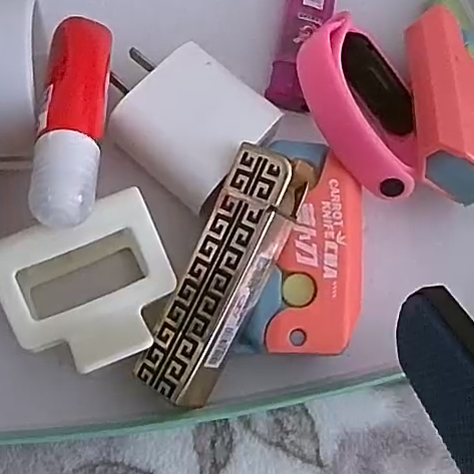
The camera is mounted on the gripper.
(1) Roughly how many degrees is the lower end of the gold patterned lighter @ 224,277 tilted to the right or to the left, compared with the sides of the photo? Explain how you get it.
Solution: Ends: lower 166,401; upper 278,150
Result: Left by 24°
